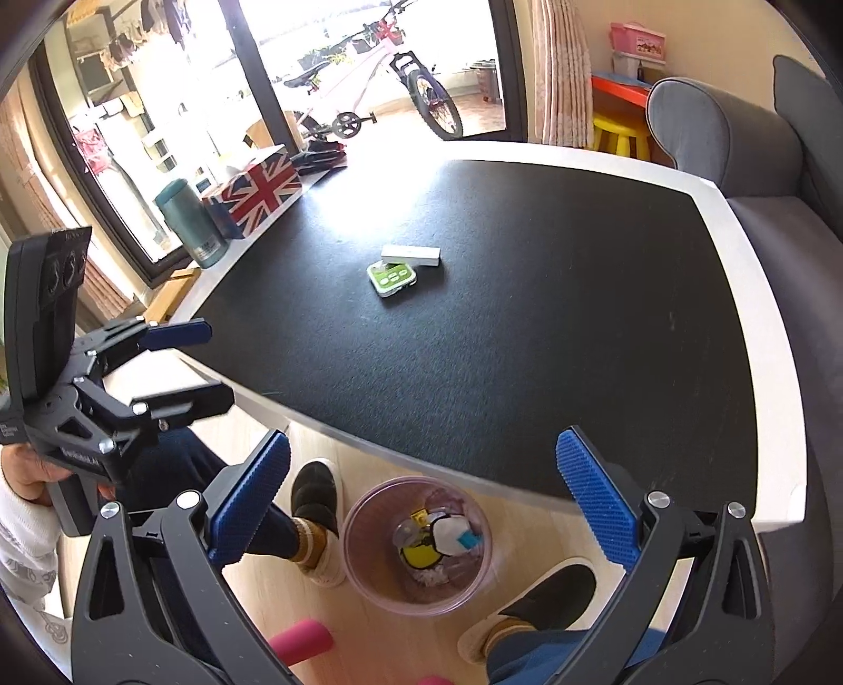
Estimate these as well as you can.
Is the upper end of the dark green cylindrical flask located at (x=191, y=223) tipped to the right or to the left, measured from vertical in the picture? left
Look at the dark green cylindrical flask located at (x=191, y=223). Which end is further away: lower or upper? lower
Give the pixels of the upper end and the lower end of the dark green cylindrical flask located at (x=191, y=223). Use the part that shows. (x=168, y=184) and (x=217, y=262)
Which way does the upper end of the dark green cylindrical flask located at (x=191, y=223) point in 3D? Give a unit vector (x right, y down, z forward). (-0.20, -0.60, -0.77)
